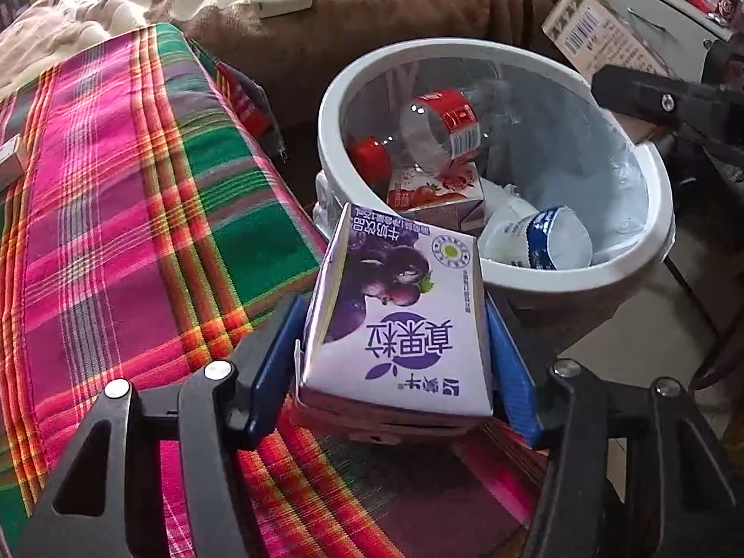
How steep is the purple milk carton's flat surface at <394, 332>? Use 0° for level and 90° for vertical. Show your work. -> Normal (right, down, forward): x=0.16, y=-0.58, z=-0.80
Up: x=0.01, y=-0.47, z=-0.88
Result: 12°.
